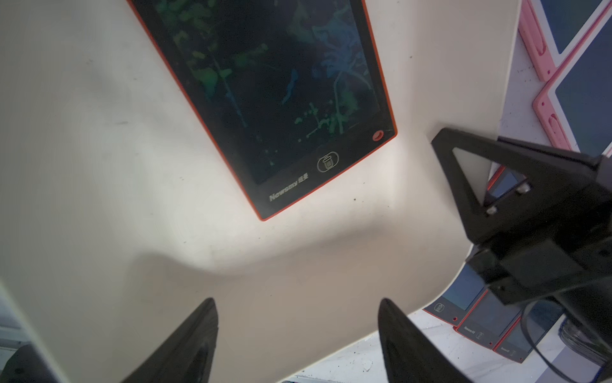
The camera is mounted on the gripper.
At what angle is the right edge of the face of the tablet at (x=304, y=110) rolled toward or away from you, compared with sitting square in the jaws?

away by 19 degrees

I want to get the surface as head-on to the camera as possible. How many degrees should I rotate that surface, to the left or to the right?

turn it left by 20 degrees

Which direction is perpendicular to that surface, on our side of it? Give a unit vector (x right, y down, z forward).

x=0.34, y=0.35, z=-0.87

